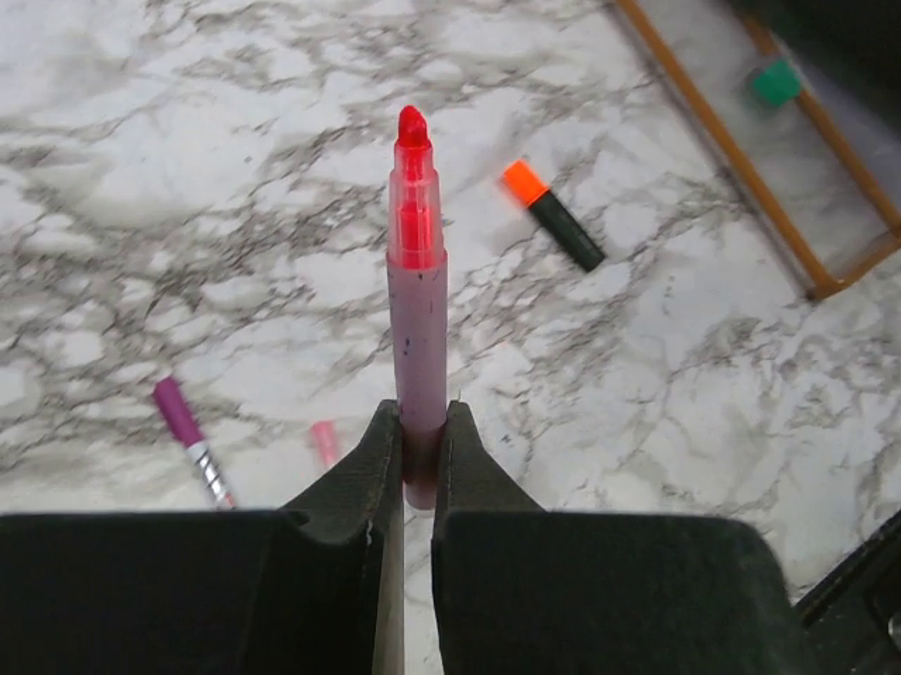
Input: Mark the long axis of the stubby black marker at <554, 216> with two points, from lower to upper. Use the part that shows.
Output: <597, 266> and <510, 166>
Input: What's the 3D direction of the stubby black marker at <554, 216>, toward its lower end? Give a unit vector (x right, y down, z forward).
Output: (0.66, 0.76, 0.01)
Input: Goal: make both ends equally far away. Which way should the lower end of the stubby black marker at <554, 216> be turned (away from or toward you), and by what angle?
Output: turn it away from me by 2 degrees
